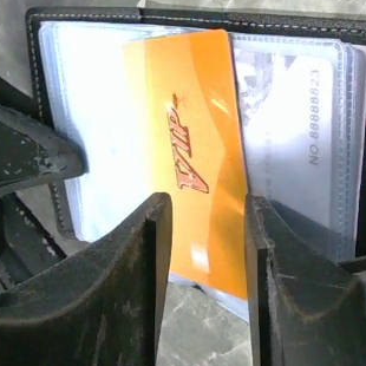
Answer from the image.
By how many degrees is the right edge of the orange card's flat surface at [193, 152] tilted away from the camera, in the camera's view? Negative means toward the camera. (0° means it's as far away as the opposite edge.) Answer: -47
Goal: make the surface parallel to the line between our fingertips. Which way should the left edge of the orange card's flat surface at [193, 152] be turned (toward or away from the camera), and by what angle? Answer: Turn it 41 deg toward the camera.
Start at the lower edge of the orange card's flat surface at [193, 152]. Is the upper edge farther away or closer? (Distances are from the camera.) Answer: Closer.
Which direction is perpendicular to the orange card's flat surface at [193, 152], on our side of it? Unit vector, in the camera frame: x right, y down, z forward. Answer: [-0.72, 0.27, -0.64]
